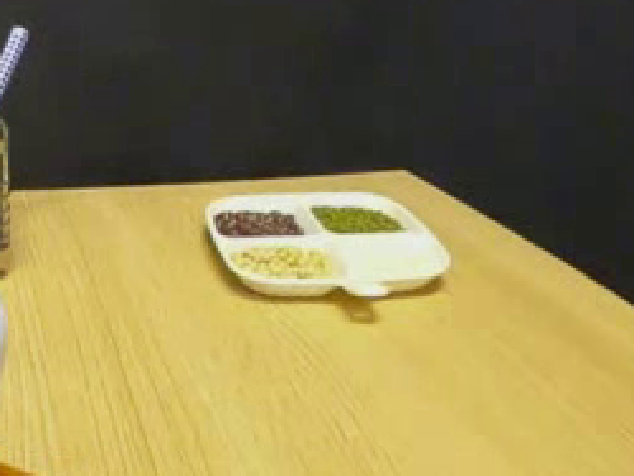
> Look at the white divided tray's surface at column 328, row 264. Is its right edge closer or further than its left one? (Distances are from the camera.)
further
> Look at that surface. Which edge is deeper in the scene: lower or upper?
upper
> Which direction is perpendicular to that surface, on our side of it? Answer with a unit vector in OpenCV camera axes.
[0.15, -0.90, -0.42]
